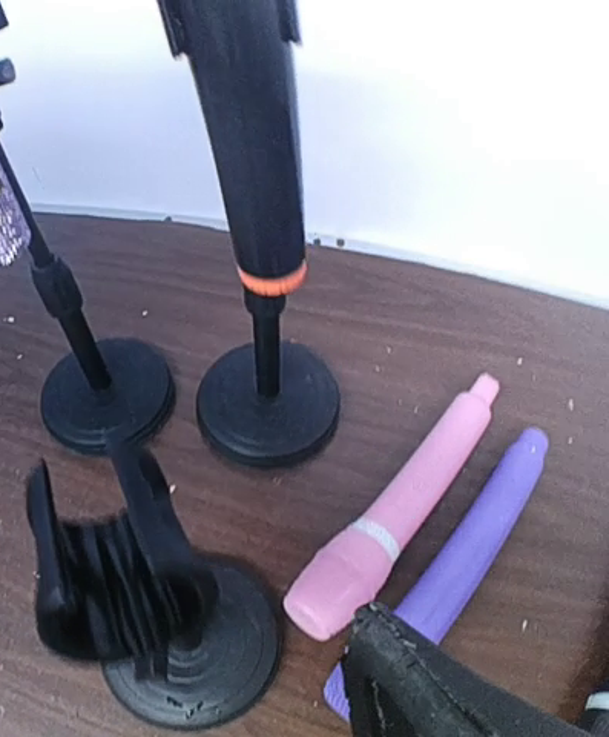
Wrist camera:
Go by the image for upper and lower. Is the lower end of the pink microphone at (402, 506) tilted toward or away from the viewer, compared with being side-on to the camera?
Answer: Toward.
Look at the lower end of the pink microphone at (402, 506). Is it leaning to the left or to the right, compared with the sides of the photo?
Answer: Left.
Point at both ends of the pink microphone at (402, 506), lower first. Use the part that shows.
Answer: (298, 624) and (492, 377)
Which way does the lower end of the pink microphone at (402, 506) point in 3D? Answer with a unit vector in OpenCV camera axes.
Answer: (-0.61, 0.54, -0.58)
